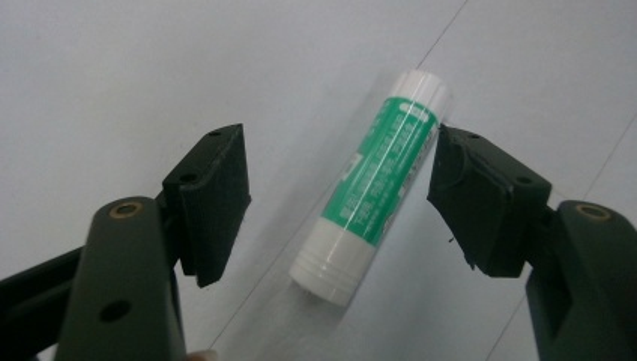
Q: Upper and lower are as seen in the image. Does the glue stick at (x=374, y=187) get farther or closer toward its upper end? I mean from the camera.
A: farther
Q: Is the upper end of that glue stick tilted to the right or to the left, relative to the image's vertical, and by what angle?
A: to the right by 26°
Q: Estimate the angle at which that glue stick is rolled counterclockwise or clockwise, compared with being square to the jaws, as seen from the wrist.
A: clockwise by 29°
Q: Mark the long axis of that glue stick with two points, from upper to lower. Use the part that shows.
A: (x=428, y=73) and (x=321, y=298)
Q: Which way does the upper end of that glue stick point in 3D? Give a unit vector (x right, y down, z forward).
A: [0.45, -0.88, 0.15]
